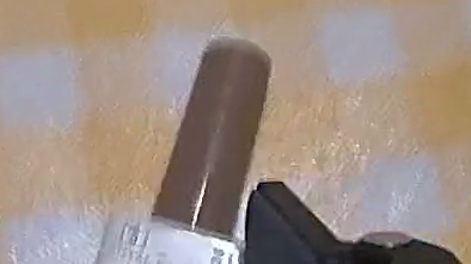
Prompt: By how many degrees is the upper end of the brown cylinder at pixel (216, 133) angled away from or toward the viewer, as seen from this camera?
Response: Away by 23 deg

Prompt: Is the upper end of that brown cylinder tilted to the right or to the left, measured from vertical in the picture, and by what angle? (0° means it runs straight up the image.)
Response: Right by 16 deg

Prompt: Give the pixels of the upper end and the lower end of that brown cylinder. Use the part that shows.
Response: (241, 39) and (189, 226)

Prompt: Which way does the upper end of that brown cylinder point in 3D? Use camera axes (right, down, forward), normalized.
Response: [0.23, -0.89, 0.40]

